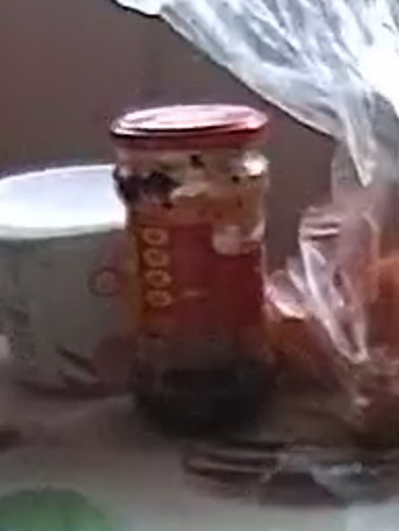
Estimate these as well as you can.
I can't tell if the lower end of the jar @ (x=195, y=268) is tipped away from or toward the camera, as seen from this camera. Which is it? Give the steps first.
Ends: lower (x=206, y=434); upper (x=184, y=103)
Axis, upper to lower (right, down, forward): (0.06, 0.95, 0.31)
Result: away
